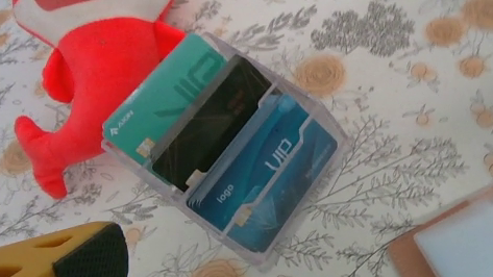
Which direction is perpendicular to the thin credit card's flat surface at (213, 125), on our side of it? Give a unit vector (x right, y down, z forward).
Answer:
x=0.33, y=0.08, z=-0.94
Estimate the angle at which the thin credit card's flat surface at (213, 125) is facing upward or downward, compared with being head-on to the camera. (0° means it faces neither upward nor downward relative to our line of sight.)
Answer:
downward by 3 degrees
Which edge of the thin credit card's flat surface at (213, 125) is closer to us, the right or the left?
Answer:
the left edge
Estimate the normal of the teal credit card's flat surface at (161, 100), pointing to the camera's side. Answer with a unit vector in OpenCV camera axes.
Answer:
x=0.23, y=-0.02, z=-0.97
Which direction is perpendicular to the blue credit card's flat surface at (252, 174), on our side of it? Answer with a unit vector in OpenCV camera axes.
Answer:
x=0.34, y=0.09, z=-0.94
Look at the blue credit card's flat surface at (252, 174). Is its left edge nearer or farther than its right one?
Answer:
nearer
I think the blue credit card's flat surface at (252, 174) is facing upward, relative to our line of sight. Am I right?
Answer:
no
